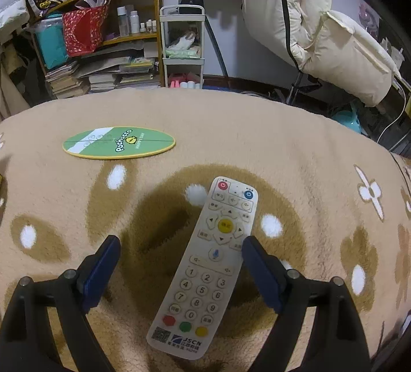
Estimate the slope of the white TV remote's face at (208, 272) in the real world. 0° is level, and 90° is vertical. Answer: 4 degrees
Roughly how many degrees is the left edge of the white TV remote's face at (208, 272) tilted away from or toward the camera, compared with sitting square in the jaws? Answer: away from the camera by 4 degrees
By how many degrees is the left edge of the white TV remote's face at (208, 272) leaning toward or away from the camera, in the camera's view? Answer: toward the camera by 5 degrees
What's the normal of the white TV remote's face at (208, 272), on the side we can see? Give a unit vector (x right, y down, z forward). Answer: x=0.06, y=-0.54, z=-0.84
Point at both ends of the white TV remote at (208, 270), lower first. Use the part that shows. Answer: (172, 355) and (235, 179)
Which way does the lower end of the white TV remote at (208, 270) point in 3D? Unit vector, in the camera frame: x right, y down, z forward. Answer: x=-0.29, y=0.79, z=-0.54
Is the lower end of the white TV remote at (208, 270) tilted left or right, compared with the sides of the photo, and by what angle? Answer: left by 20 degrees
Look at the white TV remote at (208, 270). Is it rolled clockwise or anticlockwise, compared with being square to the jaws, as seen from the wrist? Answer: clockwise
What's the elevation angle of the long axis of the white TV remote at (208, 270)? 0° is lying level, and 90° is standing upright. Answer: 0 degrees
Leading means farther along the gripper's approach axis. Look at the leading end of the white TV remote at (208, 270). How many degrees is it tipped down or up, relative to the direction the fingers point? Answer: up by 45 degrees
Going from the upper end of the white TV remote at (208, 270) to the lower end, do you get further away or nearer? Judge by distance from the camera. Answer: nearer
